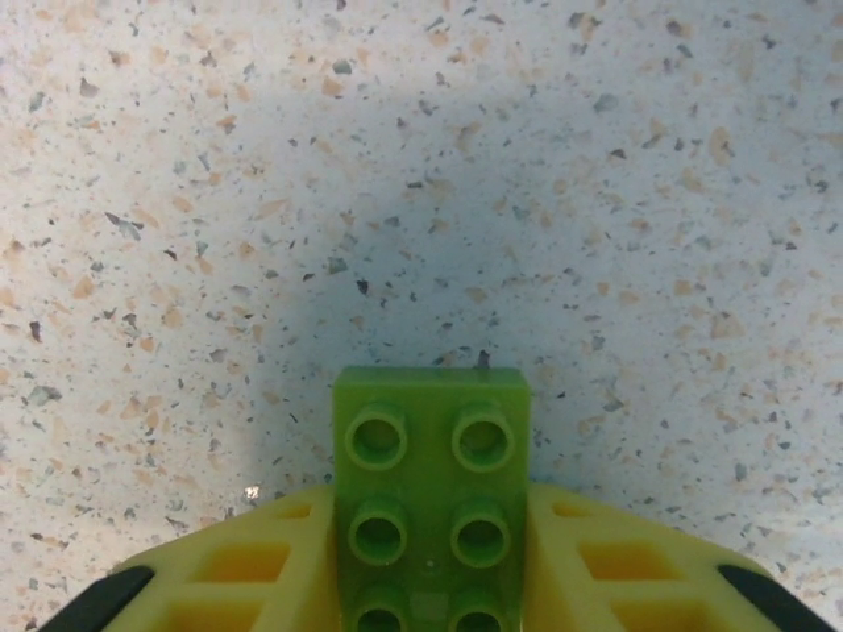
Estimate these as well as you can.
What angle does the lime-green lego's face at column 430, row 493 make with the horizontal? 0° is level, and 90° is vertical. 2 degrees
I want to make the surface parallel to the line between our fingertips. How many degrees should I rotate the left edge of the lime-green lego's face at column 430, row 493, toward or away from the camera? 0 degrees
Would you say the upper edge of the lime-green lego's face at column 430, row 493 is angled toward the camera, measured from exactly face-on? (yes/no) Yes
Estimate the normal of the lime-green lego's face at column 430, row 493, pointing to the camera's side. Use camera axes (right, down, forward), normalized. [-0.01, 0.13, -0.99]
